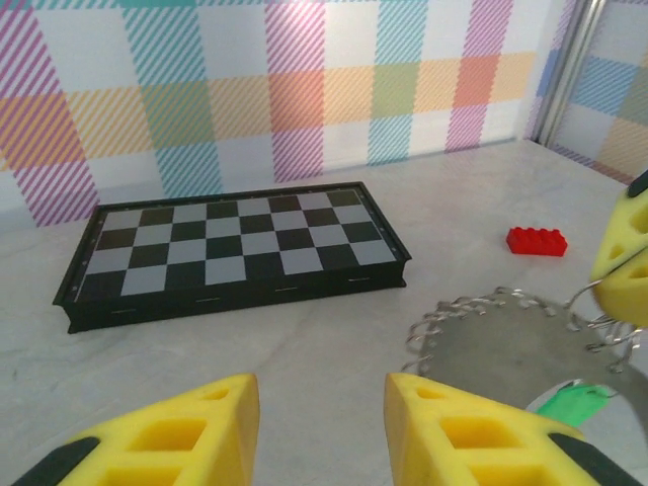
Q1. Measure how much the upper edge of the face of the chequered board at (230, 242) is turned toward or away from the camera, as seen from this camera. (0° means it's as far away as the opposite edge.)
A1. 54° away

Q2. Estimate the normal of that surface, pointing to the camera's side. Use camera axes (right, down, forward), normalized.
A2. x=0.03, y=-0.80, z=-0.59

